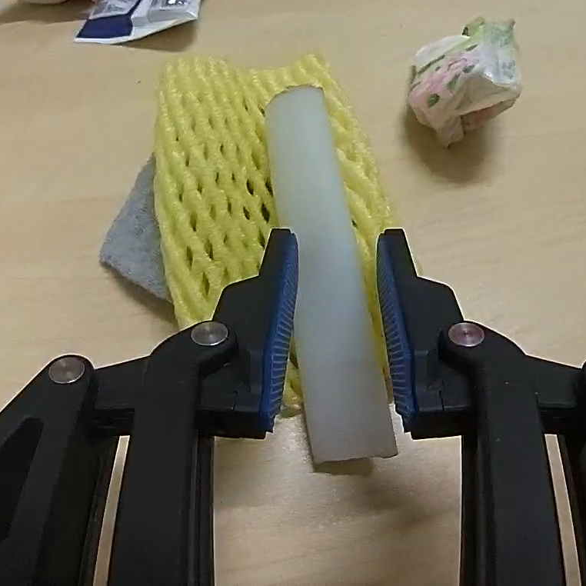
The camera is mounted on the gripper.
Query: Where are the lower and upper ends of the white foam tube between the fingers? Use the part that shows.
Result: (357, 462) and (295, 87)
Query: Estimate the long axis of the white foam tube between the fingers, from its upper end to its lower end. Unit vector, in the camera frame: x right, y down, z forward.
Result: (0.14, 0.98, -0.11)
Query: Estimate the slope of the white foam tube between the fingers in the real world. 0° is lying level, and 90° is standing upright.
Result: 20 degrees.
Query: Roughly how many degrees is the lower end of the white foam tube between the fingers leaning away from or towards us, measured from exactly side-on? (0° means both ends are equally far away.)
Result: Towards us by 9 degrees.
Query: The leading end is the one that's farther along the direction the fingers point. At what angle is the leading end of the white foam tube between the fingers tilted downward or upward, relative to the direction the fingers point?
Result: Upward by 48 degrees.
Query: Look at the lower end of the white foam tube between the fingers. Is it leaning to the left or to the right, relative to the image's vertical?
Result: To the right.
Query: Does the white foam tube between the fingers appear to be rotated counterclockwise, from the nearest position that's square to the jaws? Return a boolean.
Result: True
